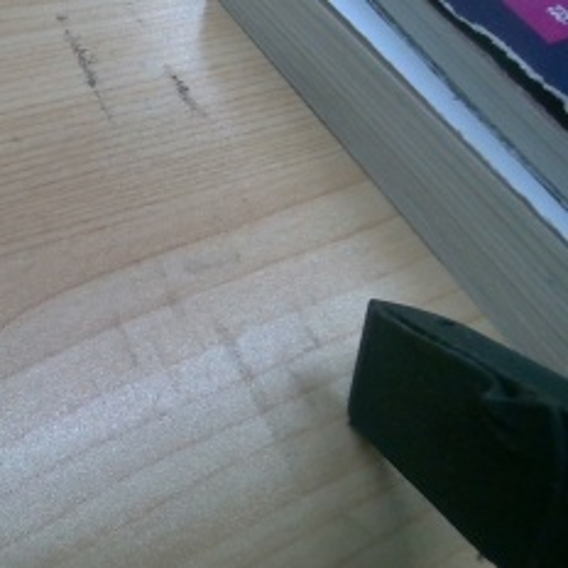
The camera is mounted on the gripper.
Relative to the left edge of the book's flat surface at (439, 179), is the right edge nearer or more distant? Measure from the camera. Nearer
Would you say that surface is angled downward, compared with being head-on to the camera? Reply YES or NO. YES
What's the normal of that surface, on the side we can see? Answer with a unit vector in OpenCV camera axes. [-0.77, 0.31, -0.55]
